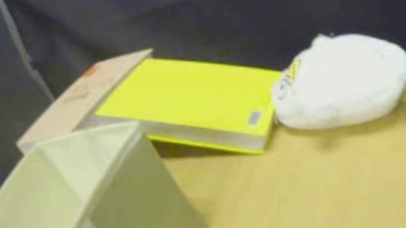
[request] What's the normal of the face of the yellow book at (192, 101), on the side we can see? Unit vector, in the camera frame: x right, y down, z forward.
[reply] (-0.09, -0.75, -0.65)
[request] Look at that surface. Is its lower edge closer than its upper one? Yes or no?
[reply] yes
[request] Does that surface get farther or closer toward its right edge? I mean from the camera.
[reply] closer
